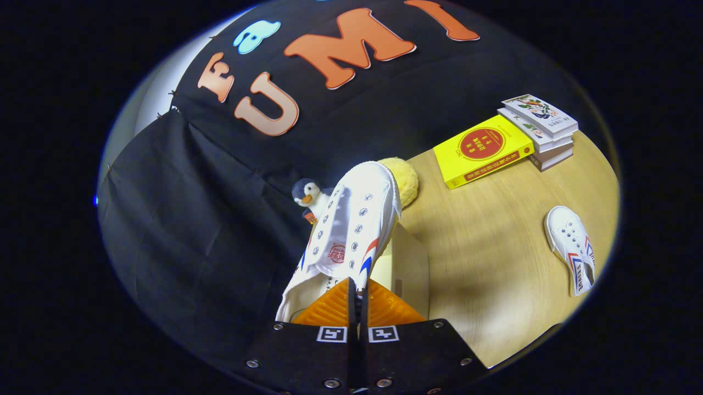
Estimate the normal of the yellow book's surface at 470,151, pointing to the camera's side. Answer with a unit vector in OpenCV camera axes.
(-0.74, -0.51, -0.44)
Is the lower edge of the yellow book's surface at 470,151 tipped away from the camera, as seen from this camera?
nope
